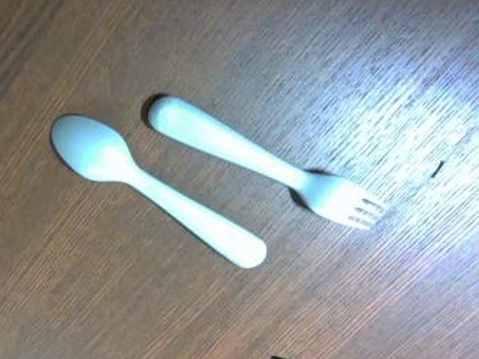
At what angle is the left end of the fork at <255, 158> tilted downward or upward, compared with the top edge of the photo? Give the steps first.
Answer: Ends: left <151, 107>; right <378, 219>
Result: Up by 26°
